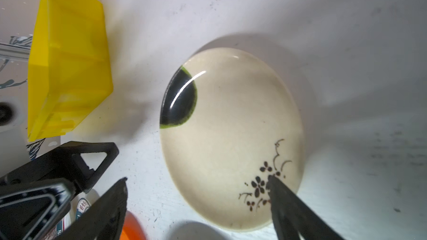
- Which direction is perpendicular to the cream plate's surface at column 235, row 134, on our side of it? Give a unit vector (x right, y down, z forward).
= [-0.55, 0.09, -0.83]
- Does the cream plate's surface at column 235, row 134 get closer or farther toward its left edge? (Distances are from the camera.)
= farther
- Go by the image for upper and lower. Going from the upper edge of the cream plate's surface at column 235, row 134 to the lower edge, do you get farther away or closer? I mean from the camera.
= farther away
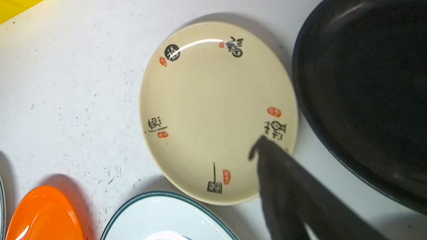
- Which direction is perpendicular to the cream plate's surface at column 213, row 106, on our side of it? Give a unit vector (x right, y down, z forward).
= [-0.35, -0.03, -0.94]
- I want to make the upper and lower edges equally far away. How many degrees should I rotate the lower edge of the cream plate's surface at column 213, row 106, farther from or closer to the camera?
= turn it farther from the camera by 4 degrees
